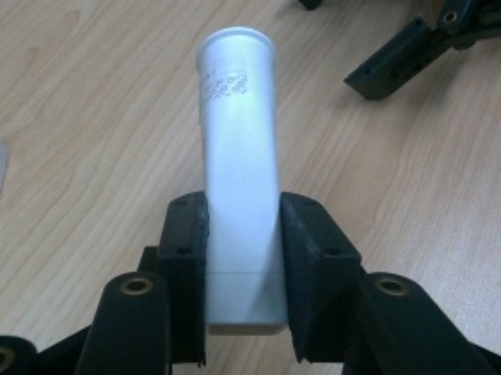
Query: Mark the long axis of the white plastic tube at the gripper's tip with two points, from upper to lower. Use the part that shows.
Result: (233, 27) and (246, 333)
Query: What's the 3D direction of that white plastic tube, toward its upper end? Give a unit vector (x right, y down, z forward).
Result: (-0.05, -0.92, 0.38)
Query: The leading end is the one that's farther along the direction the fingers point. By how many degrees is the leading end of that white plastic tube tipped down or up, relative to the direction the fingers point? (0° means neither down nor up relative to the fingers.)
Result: up by 54°
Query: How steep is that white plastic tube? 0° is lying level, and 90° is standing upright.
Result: 9°
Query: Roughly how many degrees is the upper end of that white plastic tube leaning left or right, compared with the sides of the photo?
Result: left by 2°
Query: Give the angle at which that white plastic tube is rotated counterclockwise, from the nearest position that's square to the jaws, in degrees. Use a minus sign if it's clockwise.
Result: 1
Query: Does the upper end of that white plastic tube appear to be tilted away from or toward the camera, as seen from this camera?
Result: away
